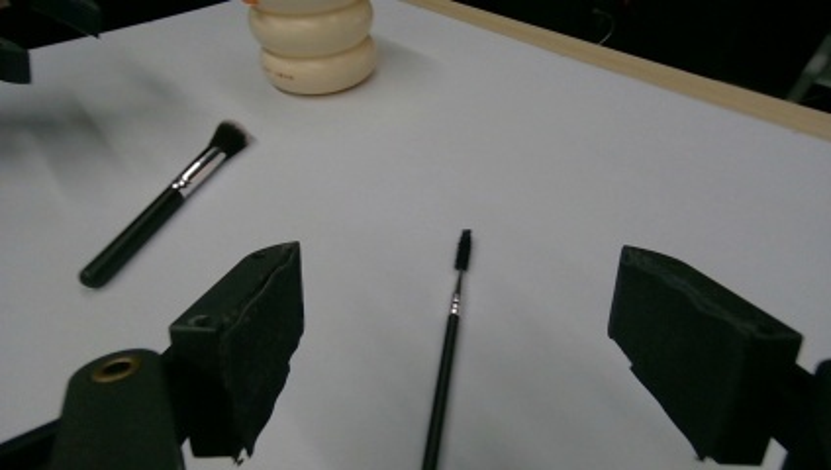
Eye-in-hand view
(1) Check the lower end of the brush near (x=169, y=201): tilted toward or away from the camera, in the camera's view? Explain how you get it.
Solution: Ends: lower (x=87, y=285); upper (x=240, y=126)
Axis, upper to lower (right, down, forward): [-0.26, 0.71, -0.66]
Result: Toward.
